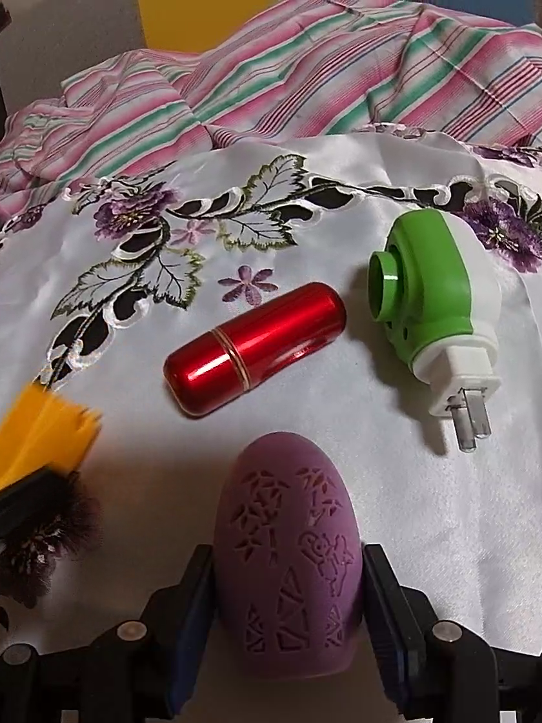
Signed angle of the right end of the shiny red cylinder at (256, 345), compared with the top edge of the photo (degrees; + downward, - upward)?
-30
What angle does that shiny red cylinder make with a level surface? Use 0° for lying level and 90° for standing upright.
3°.
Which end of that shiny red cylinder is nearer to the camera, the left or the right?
Left.
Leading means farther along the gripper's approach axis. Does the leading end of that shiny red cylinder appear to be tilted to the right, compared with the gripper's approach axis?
Yep.
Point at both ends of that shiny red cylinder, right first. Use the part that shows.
(340, 299) and (173, 396)
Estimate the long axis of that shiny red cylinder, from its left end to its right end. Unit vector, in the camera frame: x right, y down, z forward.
x=0.82, y=-0.49, z=0.28
